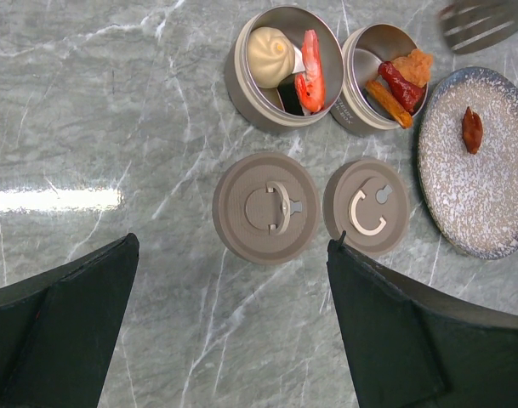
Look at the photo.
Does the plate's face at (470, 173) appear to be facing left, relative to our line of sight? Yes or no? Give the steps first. Normal (right, down, forward): [0.41, -0.04, -0.91]
Result: no
